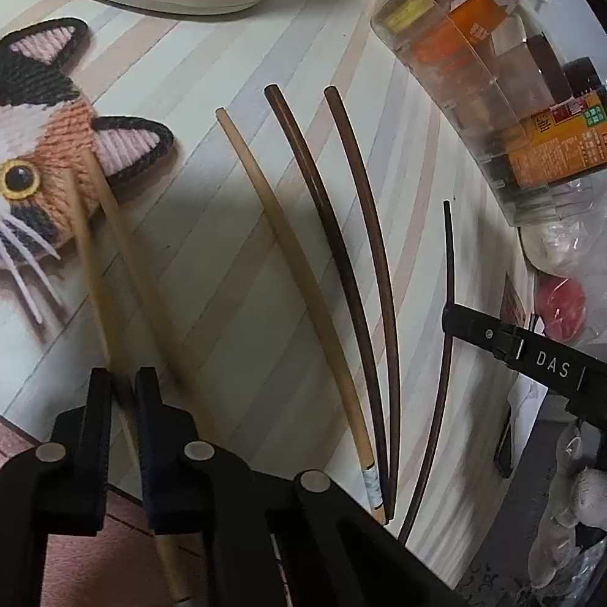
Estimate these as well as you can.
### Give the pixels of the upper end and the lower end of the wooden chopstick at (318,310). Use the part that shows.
(216,109) and (379,525)

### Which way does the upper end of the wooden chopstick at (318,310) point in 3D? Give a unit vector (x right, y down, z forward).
(-0.39, -0.89, -0.25)

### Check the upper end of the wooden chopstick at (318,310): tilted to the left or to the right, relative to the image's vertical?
Left

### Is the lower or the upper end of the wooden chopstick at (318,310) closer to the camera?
Upper

